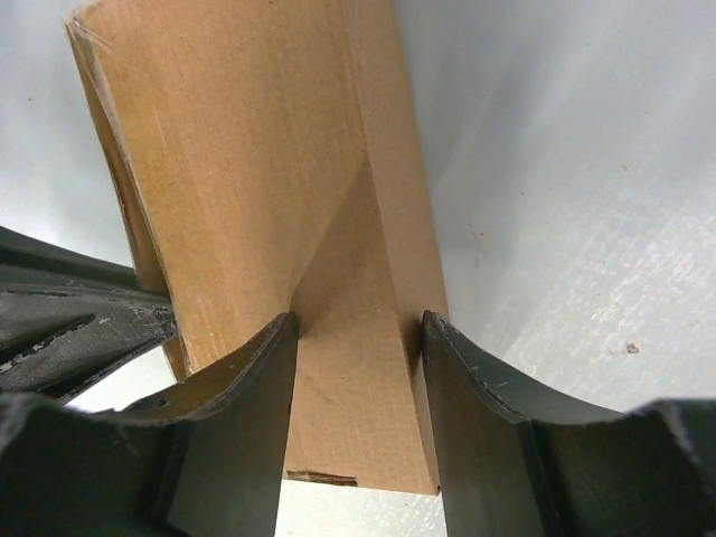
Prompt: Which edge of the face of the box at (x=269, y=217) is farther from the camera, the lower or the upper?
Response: The lower edge

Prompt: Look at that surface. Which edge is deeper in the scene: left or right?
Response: The left edge

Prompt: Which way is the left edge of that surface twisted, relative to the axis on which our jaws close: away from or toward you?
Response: Away from me

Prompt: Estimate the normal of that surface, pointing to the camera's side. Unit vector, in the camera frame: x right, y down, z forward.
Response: [-0.31, 0.30, -0.90]

